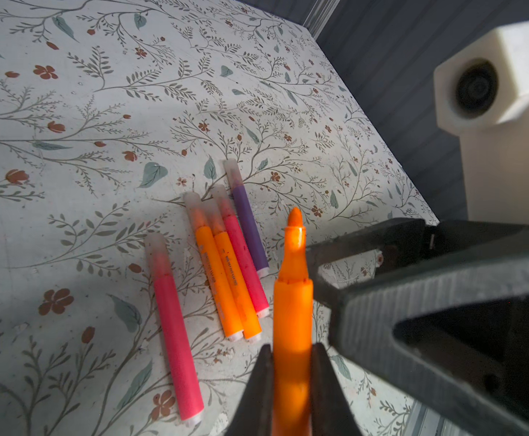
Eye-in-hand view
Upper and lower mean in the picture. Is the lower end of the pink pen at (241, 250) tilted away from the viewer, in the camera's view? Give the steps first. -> Ends: lower (265, 317); upper (217, 185)
Axis, upper to lower (right, down, forward): (0.37, 0.88, -0.30)
Result: No
